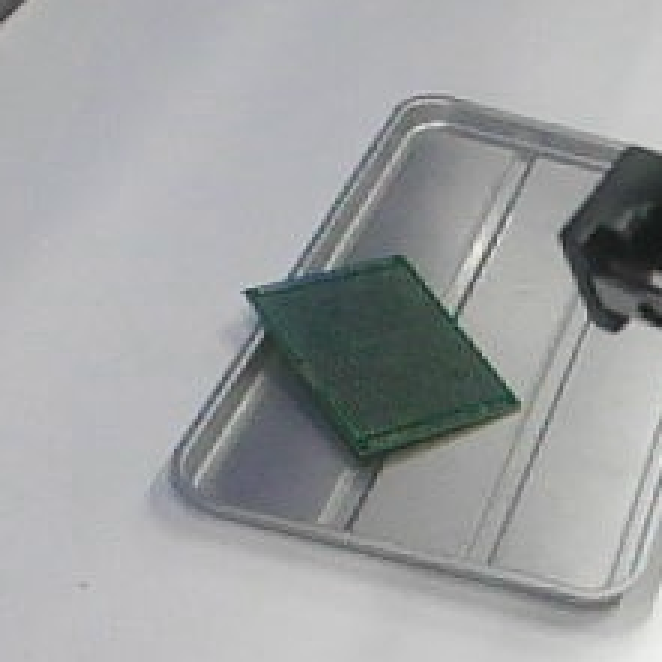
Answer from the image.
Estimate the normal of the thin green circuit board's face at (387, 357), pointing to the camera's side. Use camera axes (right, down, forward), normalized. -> x=0.03, y=-0.77, z=-0.63
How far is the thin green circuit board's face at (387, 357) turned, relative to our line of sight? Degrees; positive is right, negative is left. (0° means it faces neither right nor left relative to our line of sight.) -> 4
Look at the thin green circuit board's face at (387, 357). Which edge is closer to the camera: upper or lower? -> The lower edge
